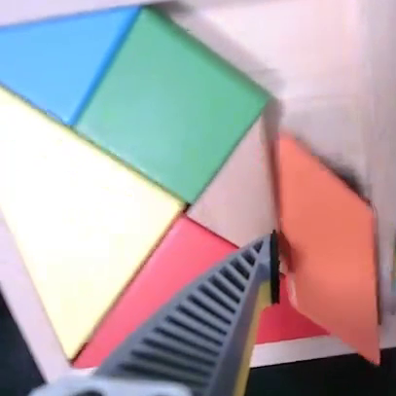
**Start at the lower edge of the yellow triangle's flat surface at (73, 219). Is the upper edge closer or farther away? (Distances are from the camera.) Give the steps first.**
Normal (right, down, forward): (-0.19, 0.40, -0.90)
Result: Closer

